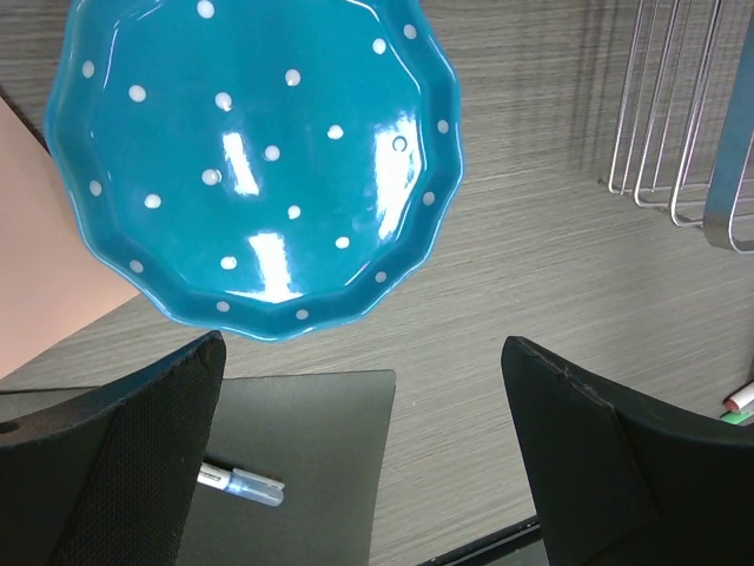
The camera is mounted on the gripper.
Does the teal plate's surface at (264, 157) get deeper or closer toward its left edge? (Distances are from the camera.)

closer

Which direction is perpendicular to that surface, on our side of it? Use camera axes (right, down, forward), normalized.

x=0.36, y=0.32, z=-0.87

